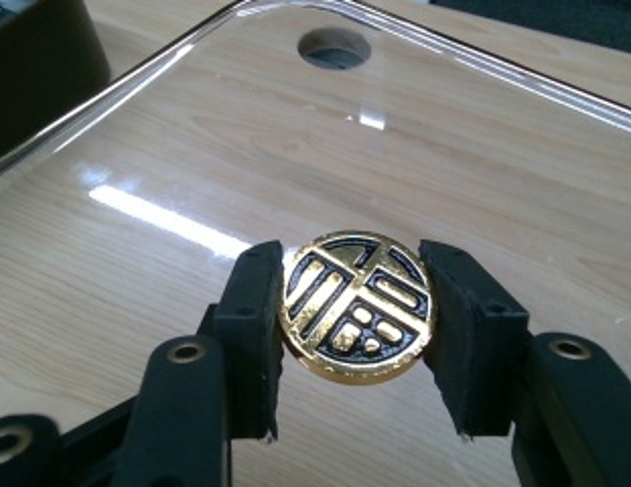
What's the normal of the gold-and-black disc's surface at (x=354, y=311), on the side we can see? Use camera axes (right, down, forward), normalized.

x=-0.05, y=-0.51, z=-0.86

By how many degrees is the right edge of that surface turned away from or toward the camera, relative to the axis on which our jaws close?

Toward by 4 deg.

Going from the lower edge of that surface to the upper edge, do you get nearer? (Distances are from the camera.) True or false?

False.

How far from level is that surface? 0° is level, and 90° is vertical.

5 deg.

